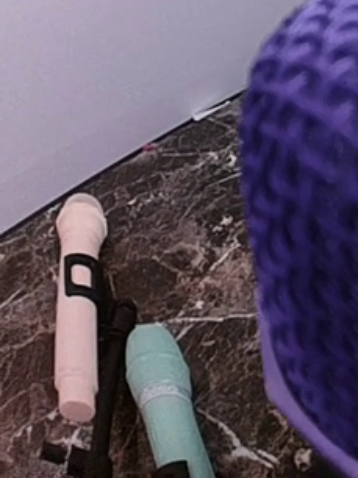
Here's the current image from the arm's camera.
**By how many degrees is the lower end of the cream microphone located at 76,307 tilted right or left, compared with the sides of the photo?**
left by 2°

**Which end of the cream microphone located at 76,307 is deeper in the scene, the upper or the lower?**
the upper end

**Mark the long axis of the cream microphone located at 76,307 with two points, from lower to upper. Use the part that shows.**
78,422 and 84,194

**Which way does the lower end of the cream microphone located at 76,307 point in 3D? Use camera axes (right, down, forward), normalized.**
(0.07, 0.64, -0.77)

